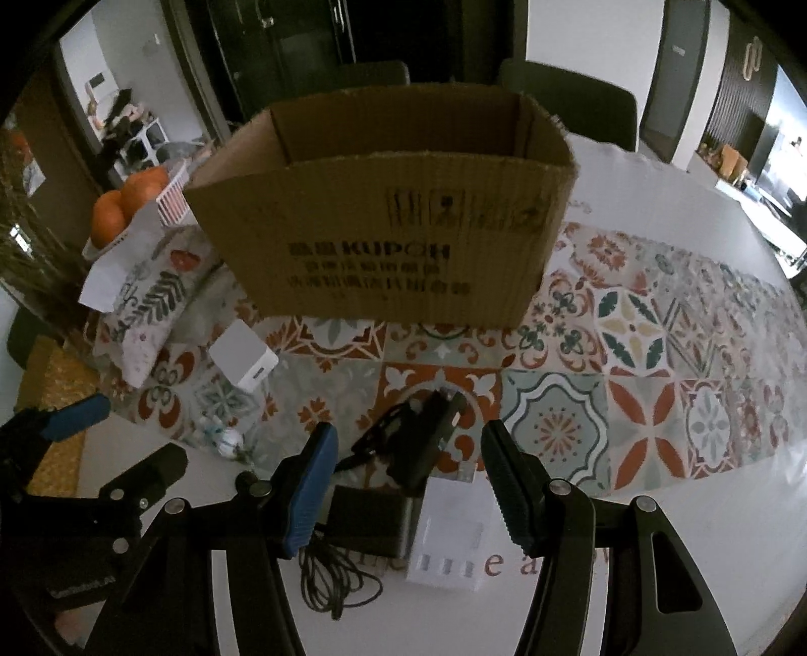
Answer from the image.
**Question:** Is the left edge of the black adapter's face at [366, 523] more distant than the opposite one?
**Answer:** Yes

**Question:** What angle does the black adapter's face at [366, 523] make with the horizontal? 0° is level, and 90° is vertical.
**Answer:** 4 deg

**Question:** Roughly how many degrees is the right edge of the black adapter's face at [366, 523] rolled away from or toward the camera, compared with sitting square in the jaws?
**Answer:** Toward by 5 deg

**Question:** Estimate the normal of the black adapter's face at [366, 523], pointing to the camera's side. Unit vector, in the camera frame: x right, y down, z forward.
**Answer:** x=-0.09, y=-0.57, z=-0.82

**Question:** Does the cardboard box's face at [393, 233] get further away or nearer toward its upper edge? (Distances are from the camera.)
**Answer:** Nearer

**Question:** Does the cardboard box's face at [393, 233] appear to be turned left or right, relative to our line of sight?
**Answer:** Left

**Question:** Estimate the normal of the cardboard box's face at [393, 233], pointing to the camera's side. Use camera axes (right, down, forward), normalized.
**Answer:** x=-0.13, y=0.86, z=-0.50

